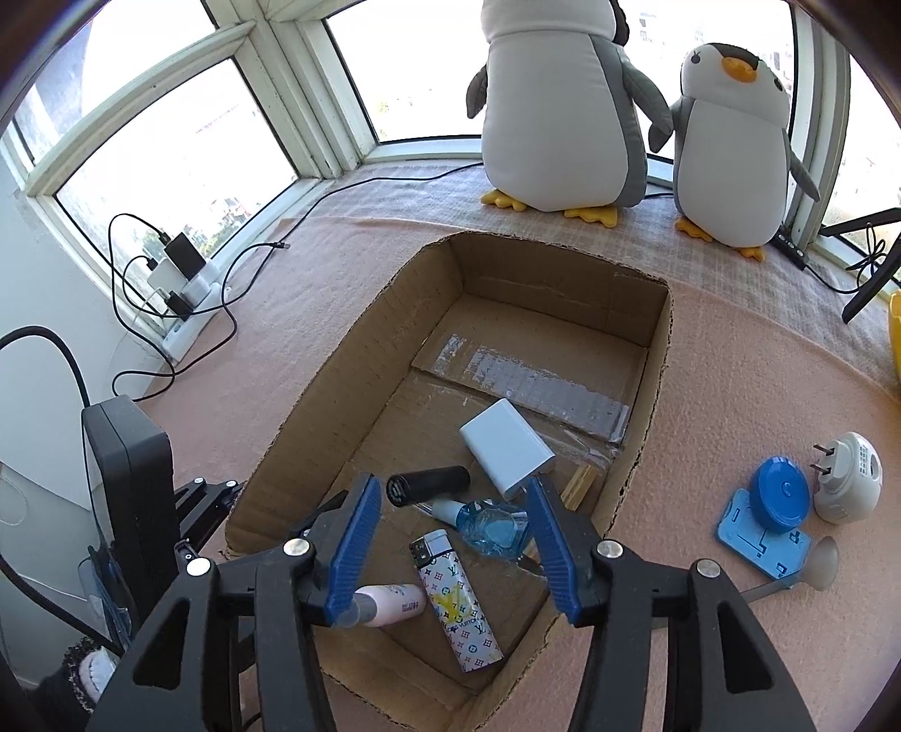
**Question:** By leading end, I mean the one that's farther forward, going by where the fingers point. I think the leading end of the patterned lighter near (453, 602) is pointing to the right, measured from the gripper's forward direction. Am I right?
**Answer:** no

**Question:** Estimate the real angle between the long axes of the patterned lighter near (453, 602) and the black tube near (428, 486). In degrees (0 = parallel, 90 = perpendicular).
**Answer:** 80°

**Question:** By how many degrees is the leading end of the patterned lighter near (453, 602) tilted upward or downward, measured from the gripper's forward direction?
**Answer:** 39° upward

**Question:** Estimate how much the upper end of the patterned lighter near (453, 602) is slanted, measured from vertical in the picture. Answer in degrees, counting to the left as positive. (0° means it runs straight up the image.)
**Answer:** 25

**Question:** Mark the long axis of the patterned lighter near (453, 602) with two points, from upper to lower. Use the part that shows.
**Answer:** (424, 534) and (485, 667)

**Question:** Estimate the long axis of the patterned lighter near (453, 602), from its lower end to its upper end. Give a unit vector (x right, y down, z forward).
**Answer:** (-0.39, -0.71, 0.59)

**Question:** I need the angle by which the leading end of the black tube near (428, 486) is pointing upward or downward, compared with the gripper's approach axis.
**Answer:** 20° downward

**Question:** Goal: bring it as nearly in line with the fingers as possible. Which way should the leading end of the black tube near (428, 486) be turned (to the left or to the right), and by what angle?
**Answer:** turn it 36° to the left

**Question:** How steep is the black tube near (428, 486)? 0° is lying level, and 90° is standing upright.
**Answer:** 60°

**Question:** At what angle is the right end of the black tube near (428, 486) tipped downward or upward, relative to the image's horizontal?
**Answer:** 13° upward

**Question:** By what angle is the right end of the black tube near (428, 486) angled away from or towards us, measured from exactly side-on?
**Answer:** 52° away from us

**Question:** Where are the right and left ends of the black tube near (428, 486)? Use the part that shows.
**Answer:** (470, 476) and (386, 495)

